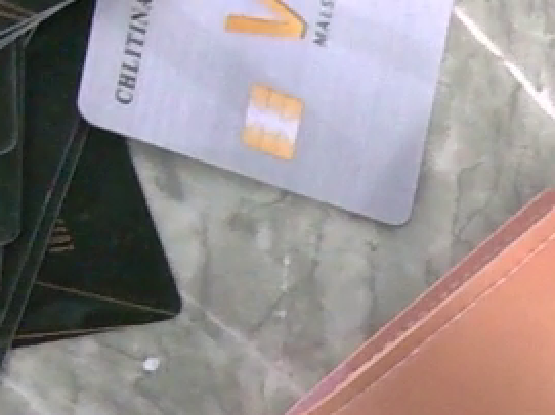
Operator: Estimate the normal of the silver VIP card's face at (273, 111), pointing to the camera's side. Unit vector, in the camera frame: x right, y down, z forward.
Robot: (0.19, -0.14, -0.97)
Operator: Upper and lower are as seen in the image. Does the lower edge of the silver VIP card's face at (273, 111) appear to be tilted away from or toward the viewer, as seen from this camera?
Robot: toward the viewer
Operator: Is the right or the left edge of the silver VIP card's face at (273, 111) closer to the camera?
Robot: the left edge
